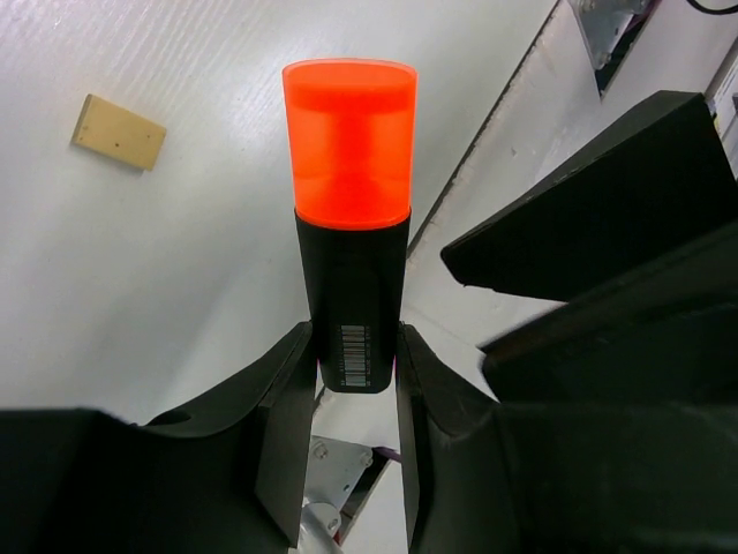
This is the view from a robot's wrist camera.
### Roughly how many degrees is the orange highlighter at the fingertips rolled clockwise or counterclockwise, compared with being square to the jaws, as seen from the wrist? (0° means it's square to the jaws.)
2 degrees CW

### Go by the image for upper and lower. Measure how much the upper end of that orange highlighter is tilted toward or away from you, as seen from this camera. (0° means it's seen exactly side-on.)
43 degrees toward

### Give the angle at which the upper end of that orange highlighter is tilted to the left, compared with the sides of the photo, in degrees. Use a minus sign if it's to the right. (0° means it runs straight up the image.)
0

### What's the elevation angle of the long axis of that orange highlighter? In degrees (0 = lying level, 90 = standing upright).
15 degrees

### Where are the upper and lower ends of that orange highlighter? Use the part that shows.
(354, 59) and (355, 393)

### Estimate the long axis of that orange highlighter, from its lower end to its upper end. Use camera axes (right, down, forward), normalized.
x=0.02, y=-0.74, z=-0.68

